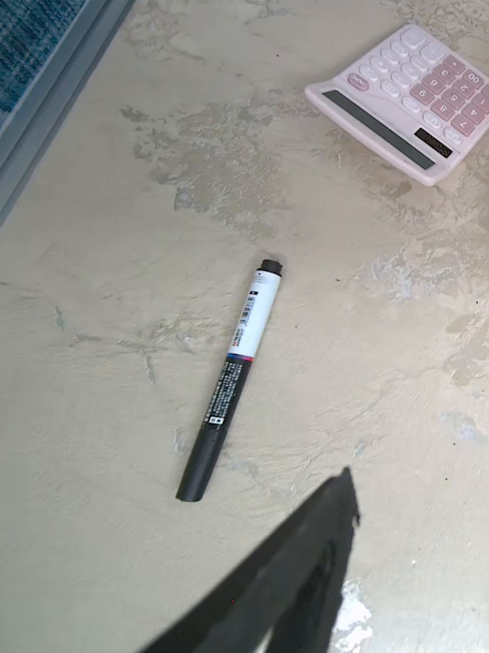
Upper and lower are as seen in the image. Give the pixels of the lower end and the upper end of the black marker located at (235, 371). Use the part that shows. (187, 501) and (274, 261)
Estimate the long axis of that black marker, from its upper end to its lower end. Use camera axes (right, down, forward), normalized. (-0.28, 0.95, -0.11)
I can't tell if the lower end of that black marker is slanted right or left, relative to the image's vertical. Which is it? left
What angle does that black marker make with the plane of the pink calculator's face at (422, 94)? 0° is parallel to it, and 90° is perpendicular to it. 8 deg
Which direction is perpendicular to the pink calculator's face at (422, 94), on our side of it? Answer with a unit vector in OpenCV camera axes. (-0.19, -0.31, -0.93)
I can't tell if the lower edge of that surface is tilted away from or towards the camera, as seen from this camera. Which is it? towards
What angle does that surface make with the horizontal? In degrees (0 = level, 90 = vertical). 8 deg
